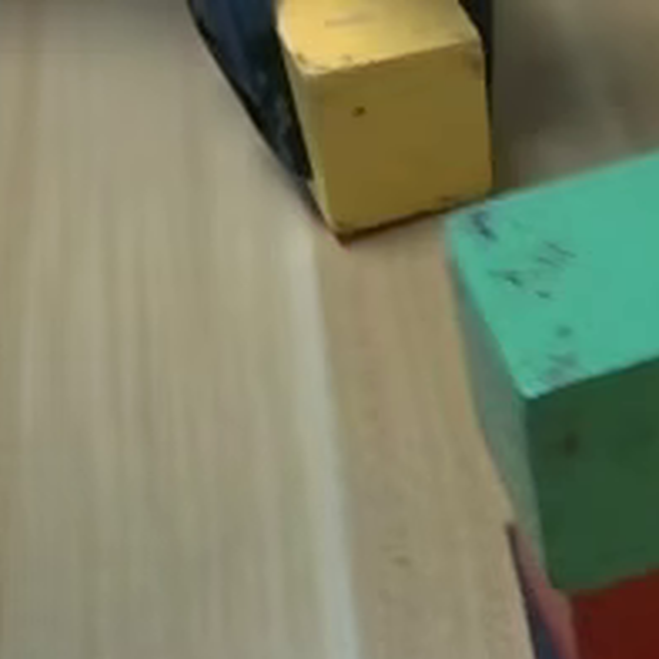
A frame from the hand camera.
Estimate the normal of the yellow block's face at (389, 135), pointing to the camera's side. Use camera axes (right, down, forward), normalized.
[0.18, 0.51, -0.84]
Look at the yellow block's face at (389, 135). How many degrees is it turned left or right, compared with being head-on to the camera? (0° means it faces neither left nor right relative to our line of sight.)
14° right
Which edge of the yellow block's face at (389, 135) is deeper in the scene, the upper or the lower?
lower
